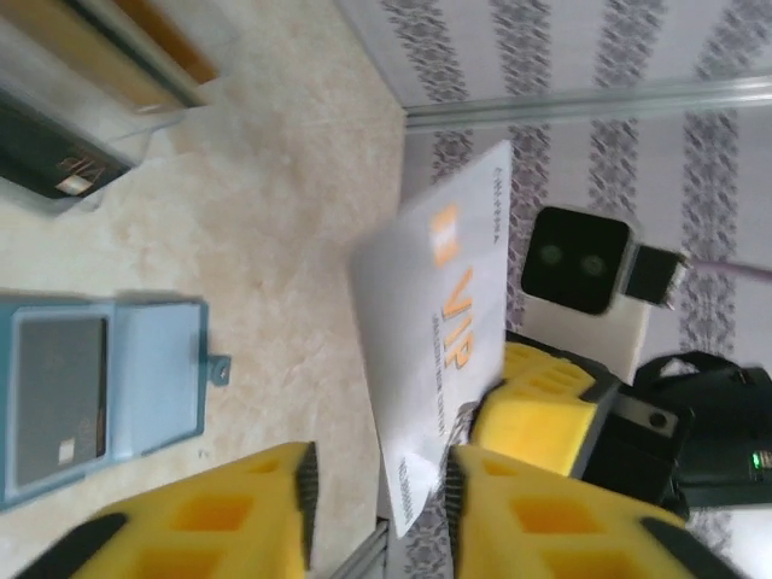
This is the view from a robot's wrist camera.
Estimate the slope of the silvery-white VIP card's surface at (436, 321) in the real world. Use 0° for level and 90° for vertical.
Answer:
21 deg
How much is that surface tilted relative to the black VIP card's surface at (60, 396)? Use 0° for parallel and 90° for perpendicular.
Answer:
23 deg
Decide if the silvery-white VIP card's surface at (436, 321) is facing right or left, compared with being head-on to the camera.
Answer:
Right
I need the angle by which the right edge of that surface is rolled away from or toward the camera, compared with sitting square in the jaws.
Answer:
51 deg away
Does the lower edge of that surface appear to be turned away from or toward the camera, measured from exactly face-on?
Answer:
Away
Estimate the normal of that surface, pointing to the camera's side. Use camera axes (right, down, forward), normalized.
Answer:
[0.78, 0.28, -0.55]
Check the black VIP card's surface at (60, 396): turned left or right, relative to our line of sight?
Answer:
Right
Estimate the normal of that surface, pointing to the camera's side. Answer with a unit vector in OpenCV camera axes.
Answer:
[0.95, 0.03, -0.30]
